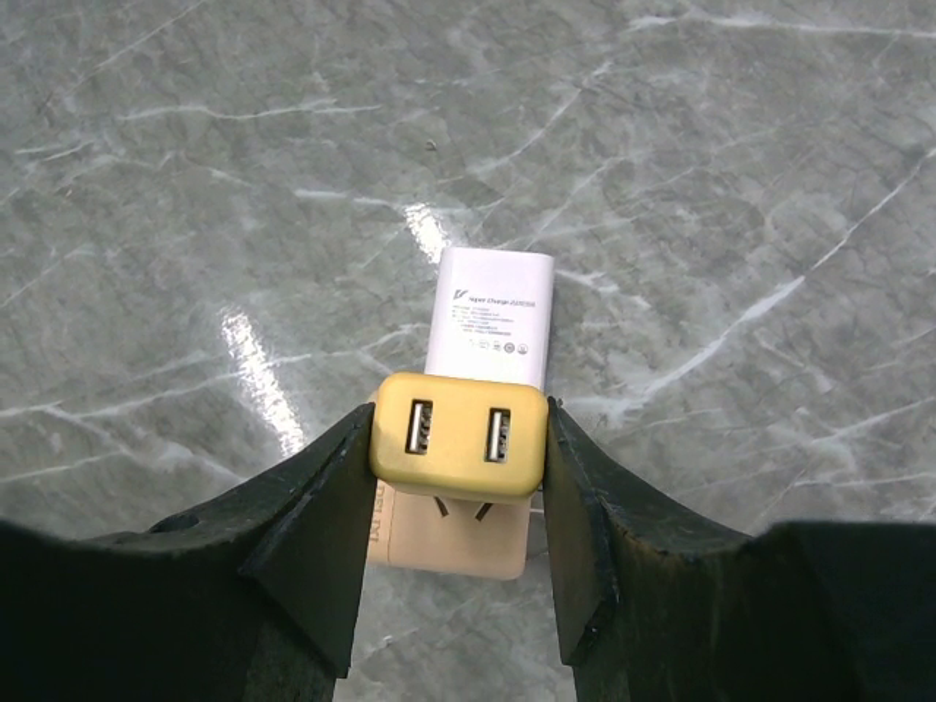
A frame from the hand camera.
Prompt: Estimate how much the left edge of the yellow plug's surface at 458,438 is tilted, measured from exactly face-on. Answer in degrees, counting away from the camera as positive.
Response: 4

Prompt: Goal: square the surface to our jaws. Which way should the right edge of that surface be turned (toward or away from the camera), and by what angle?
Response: Turn it away from the camera by 1°.

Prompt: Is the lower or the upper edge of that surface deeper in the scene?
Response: Upper.

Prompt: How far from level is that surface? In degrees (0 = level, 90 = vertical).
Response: 8°.

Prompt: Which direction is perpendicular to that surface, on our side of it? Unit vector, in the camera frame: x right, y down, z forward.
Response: x=-0.05, y=-0.30, z=-0.95

